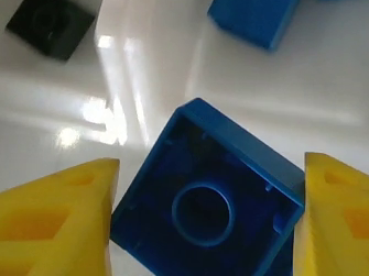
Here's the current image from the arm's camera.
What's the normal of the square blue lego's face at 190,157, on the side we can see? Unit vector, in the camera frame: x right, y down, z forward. (-0.26, 0.12, -0.96)
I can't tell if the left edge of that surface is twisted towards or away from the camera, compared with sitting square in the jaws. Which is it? away
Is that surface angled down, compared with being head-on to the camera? yep
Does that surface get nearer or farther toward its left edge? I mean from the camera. farther
